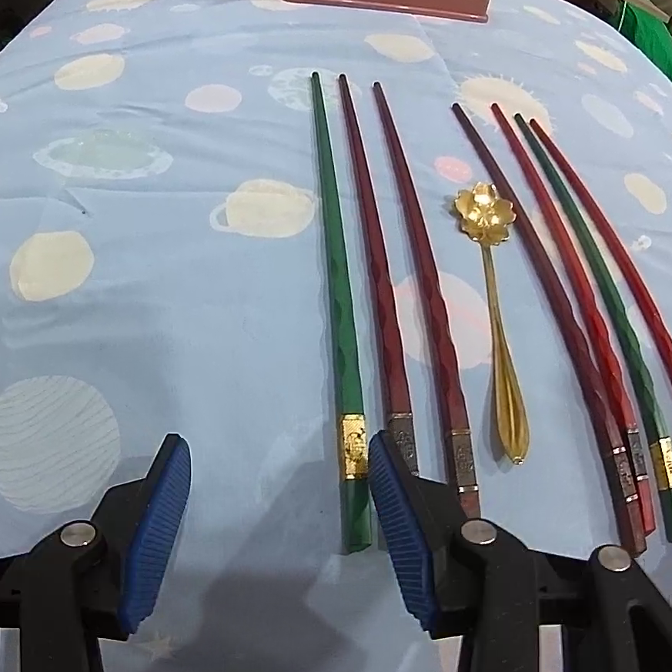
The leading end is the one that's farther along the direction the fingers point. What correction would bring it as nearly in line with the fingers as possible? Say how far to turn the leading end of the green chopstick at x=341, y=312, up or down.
turn it 43 degrees down

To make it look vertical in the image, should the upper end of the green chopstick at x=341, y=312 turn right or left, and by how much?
turn it 5 degrees right

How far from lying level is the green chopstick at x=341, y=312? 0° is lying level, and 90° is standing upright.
0 degrees

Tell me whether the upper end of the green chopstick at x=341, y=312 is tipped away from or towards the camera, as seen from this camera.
away

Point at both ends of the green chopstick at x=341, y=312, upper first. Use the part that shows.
x=313, y=73 and x=358, y=551

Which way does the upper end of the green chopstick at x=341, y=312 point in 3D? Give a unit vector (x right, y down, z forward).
x=-0.07, y=-0.87, z=0.50

